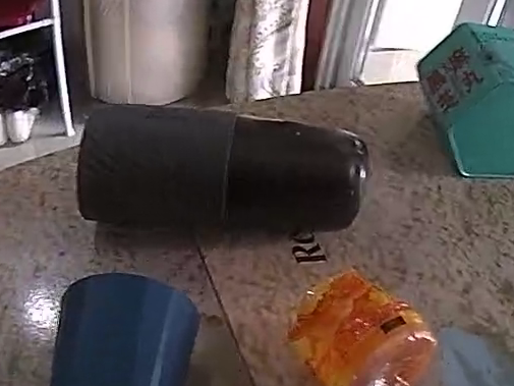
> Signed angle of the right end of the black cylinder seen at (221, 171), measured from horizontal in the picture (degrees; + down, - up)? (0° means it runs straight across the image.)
5
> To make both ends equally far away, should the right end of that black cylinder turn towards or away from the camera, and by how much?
0 degrees
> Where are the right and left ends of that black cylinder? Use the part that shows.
(365, 188) and (77, 165)
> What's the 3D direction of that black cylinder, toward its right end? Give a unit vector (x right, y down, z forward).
x=0.99, y=0.12, z=0.06
